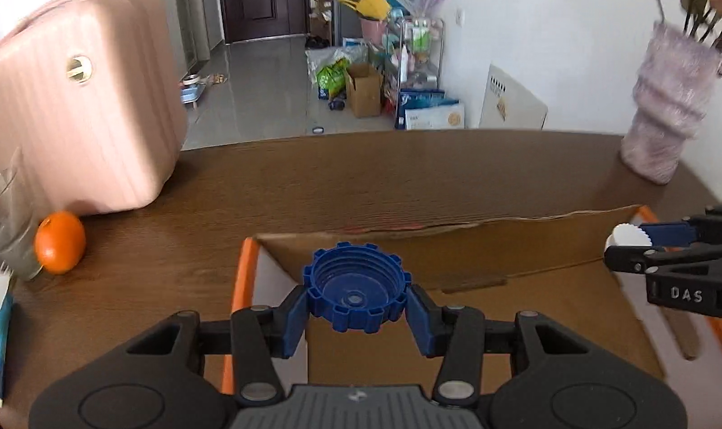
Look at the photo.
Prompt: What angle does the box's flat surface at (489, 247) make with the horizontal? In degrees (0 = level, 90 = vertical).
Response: 89°

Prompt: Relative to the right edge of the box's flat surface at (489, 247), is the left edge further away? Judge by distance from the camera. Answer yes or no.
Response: No

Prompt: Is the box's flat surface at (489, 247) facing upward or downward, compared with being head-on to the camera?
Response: Down

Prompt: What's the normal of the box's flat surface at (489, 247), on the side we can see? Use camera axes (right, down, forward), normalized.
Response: x=0.10, y=0.65, z=-0.76

